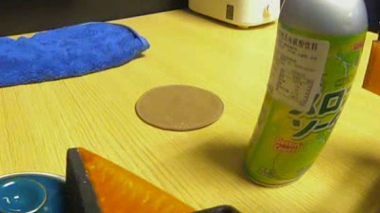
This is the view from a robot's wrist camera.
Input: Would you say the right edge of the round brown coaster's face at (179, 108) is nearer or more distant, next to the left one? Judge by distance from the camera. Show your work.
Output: Normal (right, down, forward): (0.11, -0.84, -0.54)
Result: More distant
